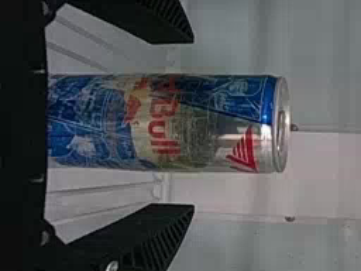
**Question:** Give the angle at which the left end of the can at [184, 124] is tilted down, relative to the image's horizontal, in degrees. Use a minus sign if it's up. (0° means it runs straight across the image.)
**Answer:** 0

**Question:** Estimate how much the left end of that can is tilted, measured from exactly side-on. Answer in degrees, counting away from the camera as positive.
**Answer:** 27

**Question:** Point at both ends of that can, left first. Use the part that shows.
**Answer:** [47, 124] and [289, 124]

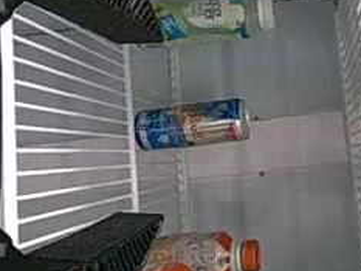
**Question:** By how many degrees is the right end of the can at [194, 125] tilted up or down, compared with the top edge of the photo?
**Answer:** up by 9°

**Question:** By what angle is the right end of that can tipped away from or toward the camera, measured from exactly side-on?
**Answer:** toward the camera by 18°

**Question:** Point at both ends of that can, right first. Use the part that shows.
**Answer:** [248, 116] and [135, 135]

